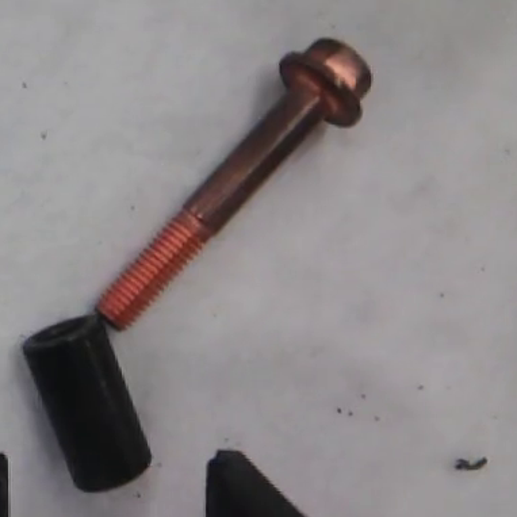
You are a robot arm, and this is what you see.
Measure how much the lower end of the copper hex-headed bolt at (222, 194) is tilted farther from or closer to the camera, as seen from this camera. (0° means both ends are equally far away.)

closer to the camera by 3 deg

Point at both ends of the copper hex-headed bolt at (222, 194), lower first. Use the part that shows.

(107, 320) and (354, 50)

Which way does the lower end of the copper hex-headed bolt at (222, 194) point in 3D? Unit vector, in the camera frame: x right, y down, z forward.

[-0.68, 0.74, -0.01]

